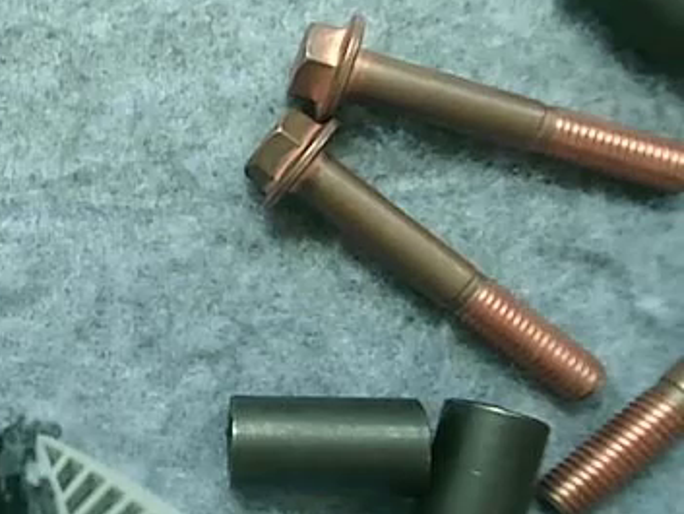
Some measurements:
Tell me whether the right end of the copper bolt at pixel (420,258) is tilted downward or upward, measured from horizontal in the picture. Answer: Down
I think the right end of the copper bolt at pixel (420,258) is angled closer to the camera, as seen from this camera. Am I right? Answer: No
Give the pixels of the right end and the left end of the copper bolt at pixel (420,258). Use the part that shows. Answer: (593,390) and (265,140)
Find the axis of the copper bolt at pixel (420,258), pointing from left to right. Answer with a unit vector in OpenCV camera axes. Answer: (0.77, 0.62, 0.13)
